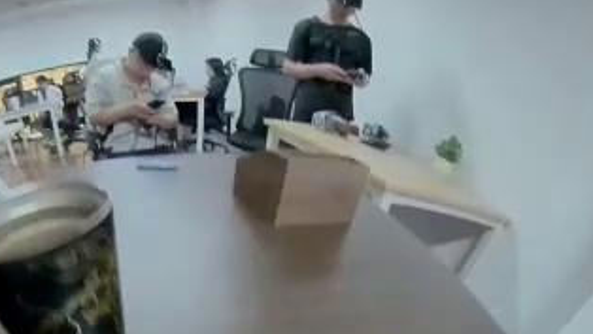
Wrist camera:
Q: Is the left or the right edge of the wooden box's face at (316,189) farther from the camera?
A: right
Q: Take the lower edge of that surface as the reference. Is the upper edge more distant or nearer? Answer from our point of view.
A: nearer
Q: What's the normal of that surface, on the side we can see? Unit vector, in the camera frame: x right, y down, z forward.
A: (0.60, 0.29, -0.75)
